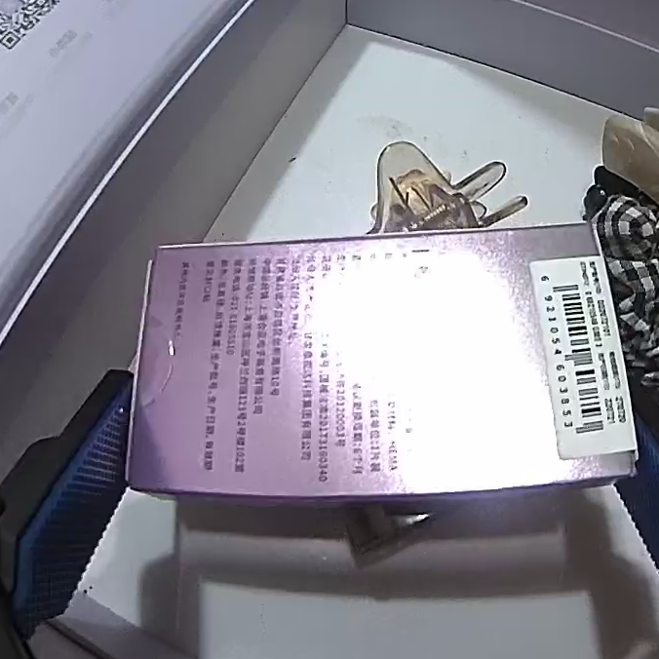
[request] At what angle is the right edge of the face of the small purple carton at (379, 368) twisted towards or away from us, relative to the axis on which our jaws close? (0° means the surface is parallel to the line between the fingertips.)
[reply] 4 degrees towards us
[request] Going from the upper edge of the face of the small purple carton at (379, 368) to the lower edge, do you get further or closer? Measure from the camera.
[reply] closer
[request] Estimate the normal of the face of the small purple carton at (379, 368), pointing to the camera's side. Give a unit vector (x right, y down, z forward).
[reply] x=-0.12, y=-0.34, z=-0.93
